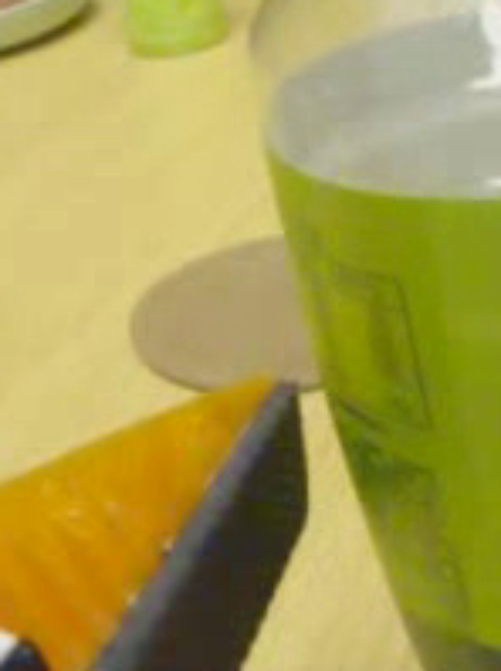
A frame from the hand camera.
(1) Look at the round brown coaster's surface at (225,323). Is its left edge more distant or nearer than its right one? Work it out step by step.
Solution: Normal (right, down, forward): [-0.19, -0.80, -0.57]
Result: more distant
